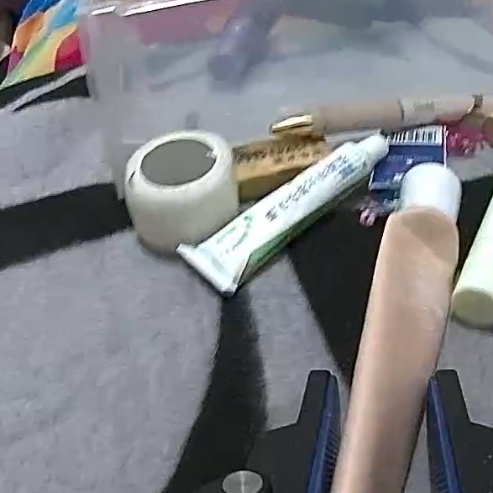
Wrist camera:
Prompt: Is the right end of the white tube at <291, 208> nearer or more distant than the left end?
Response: more distant

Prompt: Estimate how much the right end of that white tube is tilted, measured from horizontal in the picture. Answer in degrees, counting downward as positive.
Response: -38

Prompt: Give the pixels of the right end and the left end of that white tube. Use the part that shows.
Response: <384, 137> and <200, 282>

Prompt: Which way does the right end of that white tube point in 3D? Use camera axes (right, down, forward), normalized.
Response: (0.74, -0.60, 0.30)

